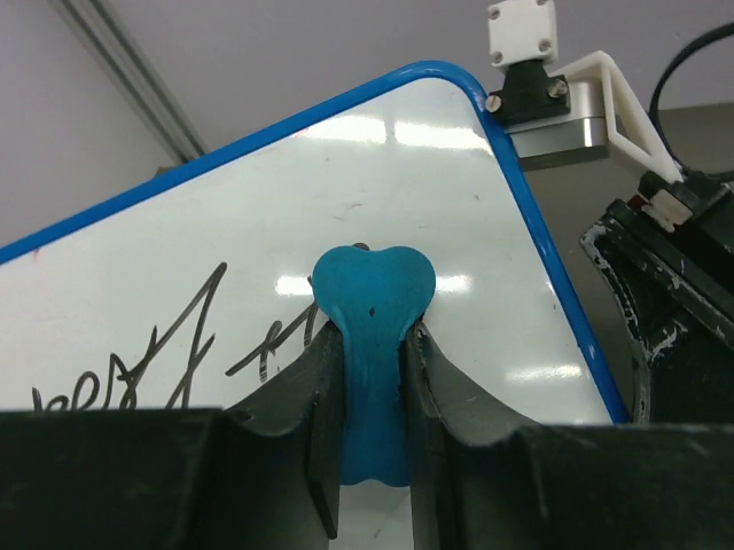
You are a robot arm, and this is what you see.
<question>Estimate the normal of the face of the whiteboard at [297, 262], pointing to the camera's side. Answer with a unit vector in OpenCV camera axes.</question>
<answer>x=-0.05, y=-0.03, z=-1.00</answer>
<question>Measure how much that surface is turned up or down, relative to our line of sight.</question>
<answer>Up by 3°</answer>
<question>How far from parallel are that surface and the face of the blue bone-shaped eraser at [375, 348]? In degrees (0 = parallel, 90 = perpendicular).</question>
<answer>13°</answer>
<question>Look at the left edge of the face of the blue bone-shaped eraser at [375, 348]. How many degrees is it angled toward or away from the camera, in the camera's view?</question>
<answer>Away from the camera by 2°</answer>
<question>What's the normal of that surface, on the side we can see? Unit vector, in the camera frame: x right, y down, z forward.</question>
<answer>x=-0.06, y=-0.24, z=-0.97</answer>
